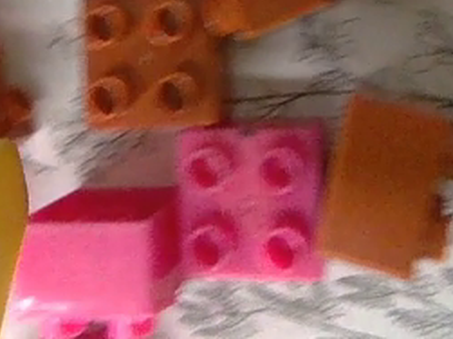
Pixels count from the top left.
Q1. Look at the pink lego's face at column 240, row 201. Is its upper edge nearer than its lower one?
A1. yes

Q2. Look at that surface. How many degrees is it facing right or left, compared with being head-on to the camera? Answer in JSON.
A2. {"direction": "left", "degrees": 14}

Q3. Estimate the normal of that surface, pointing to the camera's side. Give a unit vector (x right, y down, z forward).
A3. x=-0.26, y=0.10, z=-0.96

